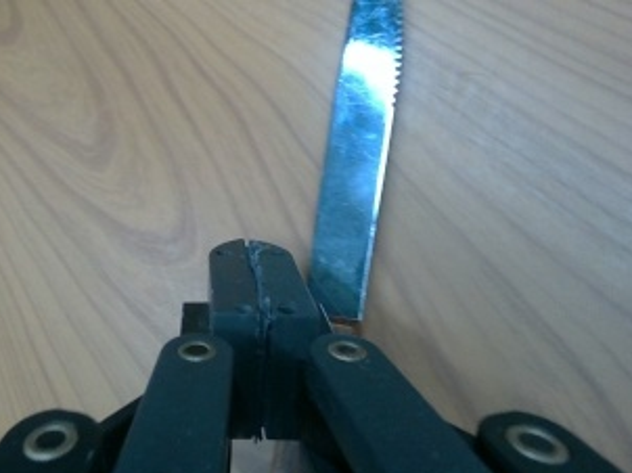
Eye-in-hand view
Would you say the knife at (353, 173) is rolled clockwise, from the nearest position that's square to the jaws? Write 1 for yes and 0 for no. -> 1
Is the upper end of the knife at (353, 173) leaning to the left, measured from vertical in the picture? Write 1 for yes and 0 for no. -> 0
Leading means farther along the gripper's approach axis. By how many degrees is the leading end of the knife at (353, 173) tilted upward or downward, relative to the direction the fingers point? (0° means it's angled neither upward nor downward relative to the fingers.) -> Upward by 60°
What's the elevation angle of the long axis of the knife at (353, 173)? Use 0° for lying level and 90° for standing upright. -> 1°
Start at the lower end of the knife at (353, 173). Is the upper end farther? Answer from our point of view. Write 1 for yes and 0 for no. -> 1
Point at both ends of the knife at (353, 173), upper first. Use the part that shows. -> (379, 0) and (329, 325)
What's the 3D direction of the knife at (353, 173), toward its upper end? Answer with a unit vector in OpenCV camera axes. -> x=0.15, y=-0.95, z=0.29
